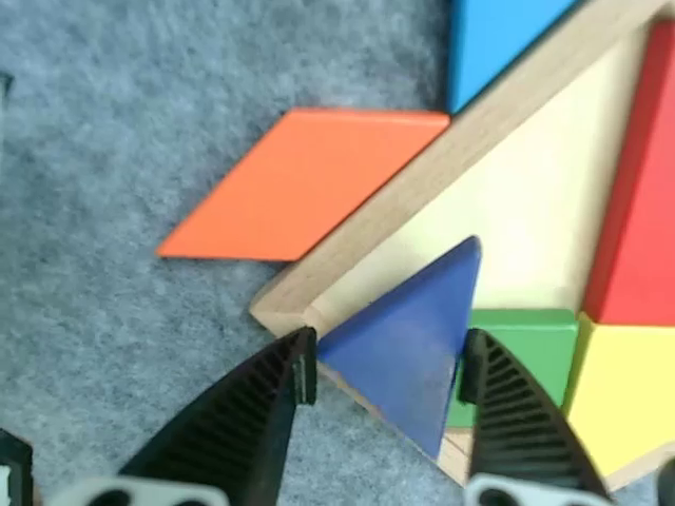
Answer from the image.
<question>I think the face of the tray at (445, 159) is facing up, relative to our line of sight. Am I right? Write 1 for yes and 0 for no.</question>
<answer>0</answer>
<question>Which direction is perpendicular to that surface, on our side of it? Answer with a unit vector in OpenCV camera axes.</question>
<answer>(-0.03, 0.44, -0.90)</answer>
